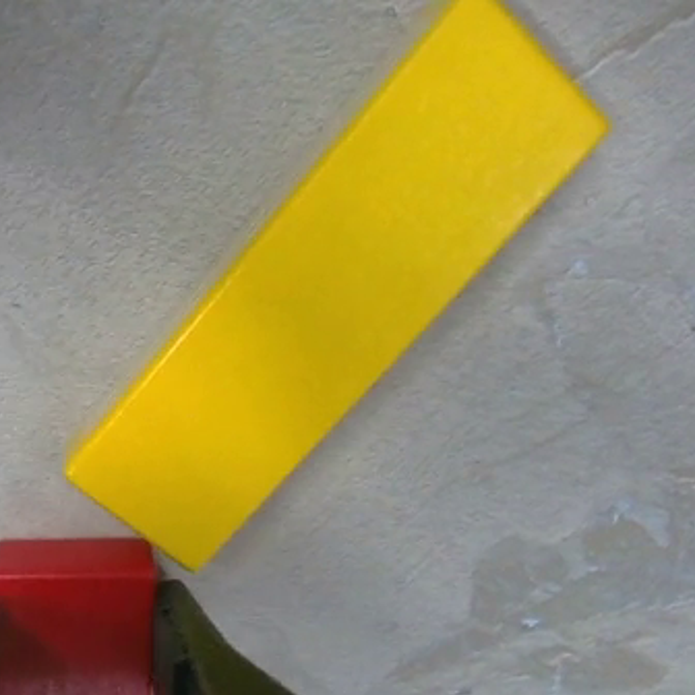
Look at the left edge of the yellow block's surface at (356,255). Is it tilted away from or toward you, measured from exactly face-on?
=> toward me
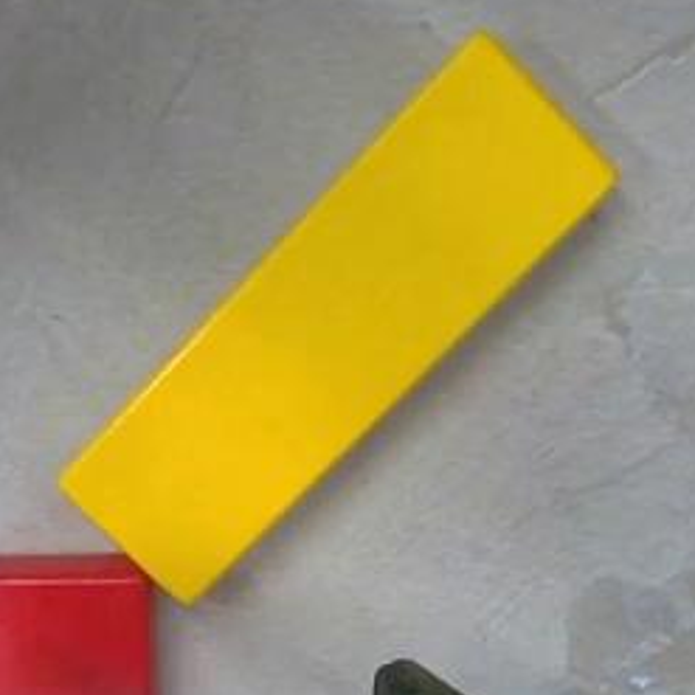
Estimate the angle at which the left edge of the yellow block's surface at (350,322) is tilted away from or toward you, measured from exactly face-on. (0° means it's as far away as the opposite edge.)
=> toward me by 5 degrees
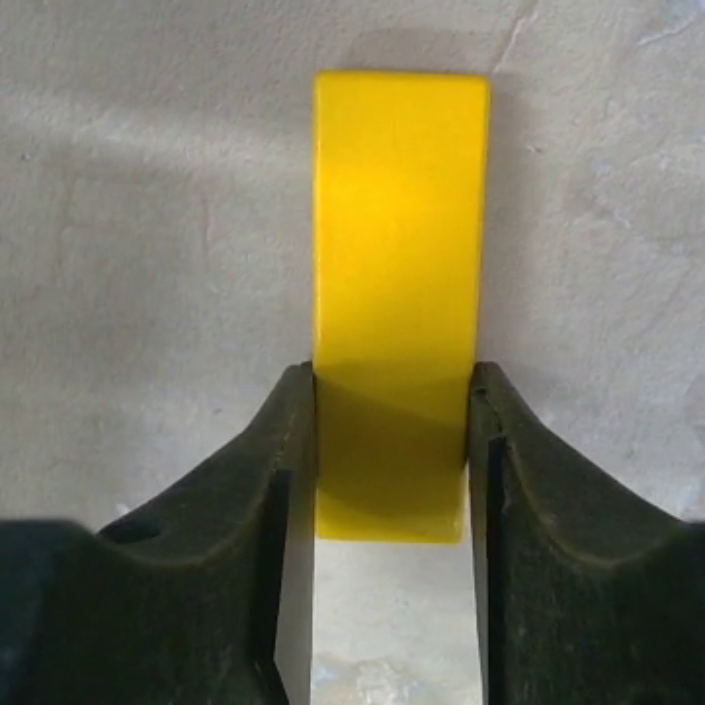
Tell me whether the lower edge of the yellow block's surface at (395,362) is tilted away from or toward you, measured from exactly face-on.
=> away from me
